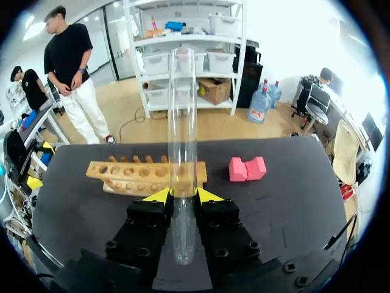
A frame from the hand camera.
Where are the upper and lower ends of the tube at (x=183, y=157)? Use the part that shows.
(x=184, y=47) and (x=184, y=264)
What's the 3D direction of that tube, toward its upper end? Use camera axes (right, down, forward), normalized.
x=0.00, y=-1.00, z=0.02
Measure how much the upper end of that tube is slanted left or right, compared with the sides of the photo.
0°.
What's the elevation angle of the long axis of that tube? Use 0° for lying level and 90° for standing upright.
38°.
